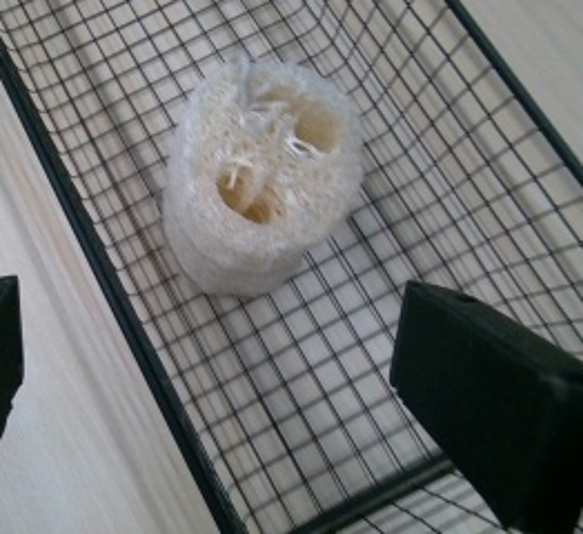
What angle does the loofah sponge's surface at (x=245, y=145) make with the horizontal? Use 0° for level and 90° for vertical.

15°

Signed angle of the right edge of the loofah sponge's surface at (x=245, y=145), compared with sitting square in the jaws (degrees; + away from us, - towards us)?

4

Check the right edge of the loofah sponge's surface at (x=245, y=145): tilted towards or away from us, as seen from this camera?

away

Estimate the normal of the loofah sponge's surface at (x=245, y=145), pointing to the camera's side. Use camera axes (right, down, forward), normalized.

x=0.34, y=0.02, z=-0.94

